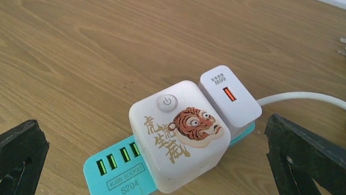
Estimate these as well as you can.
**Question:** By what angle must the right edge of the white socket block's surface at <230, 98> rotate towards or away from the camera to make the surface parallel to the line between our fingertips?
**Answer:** turn it towards the camera by 1°

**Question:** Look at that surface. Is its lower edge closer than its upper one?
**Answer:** yes

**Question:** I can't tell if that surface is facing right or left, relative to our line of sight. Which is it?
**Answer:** right

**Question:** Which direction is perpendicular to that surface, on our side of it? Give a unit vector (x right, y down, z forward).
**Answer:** [0.08, -0.41, -0.91]

